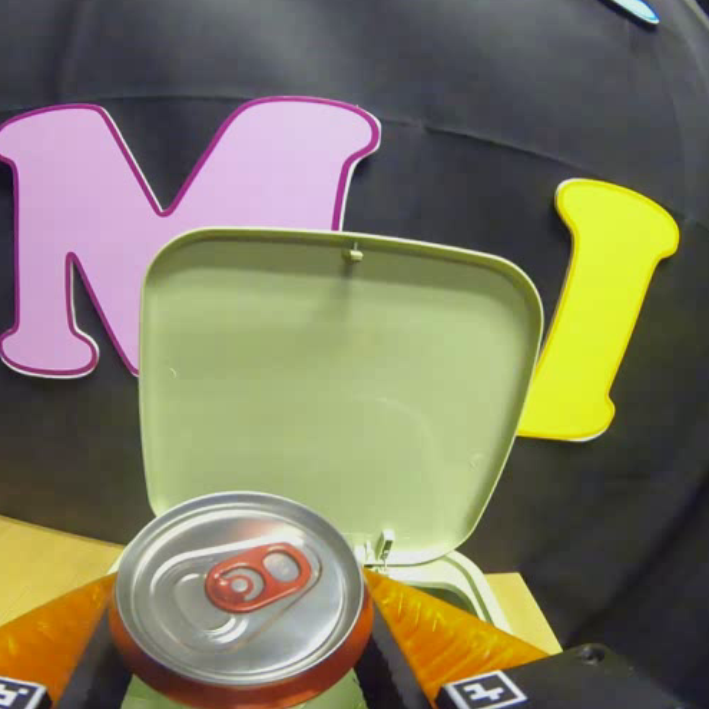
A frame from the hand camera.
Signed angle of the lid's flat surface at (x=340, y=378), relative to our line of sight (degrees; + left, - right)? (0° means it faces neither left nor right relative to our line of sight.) -2
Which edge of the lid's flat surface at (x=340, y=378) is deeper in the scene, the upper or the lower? lower
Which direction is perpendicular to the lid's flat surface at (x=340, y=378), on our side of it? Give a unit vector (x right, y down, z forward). x=0.06, y=0.27, z=-0.96
